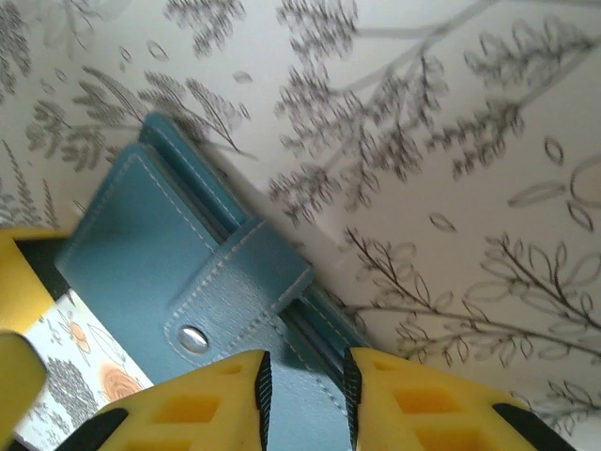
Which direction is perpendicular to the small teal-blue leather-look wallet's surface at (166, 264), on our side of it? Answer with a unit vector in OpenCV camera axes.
x=-0.40, y=0.31, z=-0.86
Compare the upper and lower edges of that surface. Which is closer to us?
upper
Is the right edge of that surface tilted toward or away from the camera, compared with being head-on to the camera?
toward
